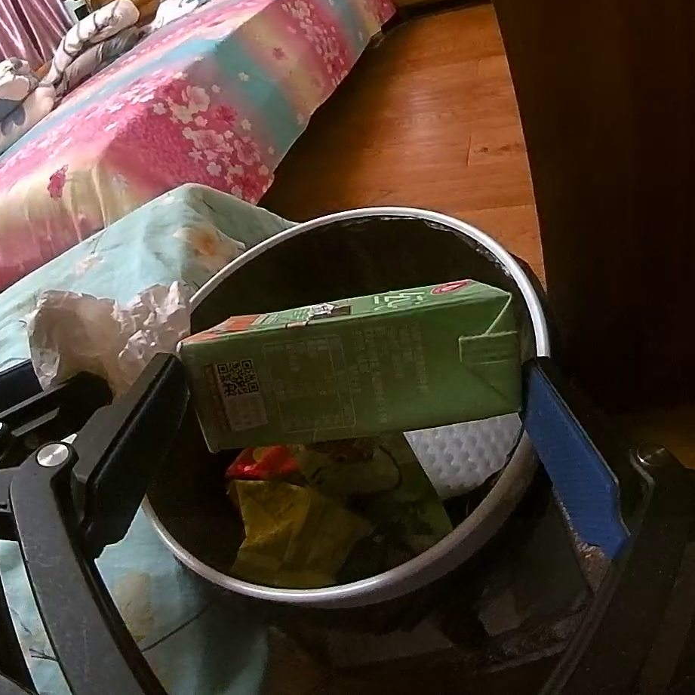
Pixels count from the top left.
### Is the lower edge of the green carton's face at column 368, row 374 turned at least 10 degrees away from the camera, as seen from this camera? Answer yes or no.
Yes

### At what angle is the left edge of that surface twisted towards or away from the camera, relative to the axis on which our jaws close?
Away from the camera by 3 degrees

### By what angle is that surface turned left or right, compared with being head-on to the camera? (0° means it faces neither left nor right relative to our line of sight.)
Left by 1 degree

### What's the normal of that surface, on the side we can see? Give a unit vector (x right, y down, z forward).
(-0.05, 0.25, -0.97)

